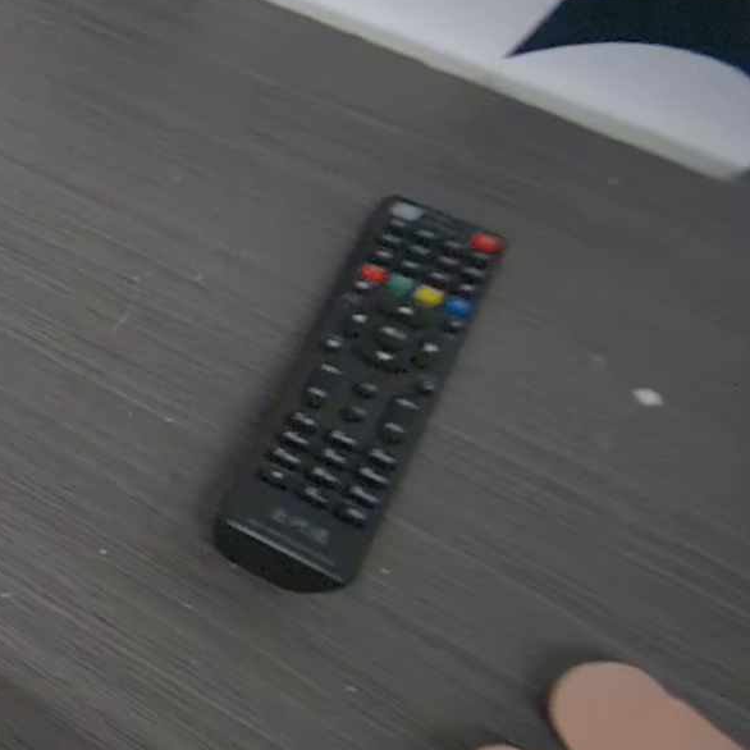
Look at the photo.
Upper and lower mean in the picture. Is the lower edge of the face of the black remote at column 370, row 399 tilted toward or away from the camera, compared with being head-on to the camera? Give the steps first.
Normal (right, down, forward): x=0.53, y=-0.58, z=-0.62
Result: Toward.
